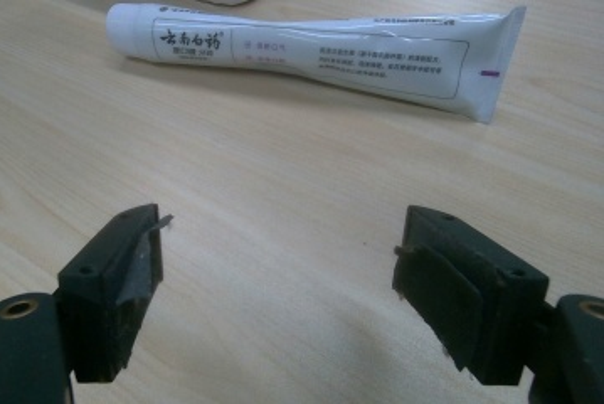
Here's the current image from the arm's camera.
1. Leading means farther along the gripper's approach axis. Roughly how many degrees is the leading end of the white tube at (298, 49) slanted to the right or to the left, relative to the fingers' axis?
Left by 74 degrees.
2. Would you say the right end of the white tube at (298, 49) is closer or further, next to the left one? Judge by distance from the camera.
Closer.
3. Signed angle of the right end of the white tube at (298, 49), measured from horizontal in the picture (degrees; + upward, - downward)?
-6
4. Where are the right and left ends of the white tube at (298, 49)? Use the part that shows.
(507, 71) and (106, 30)
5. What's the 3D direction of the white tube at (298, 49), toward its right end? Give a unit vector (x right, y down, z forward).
x=0.98, y=0.19, z=-0.08
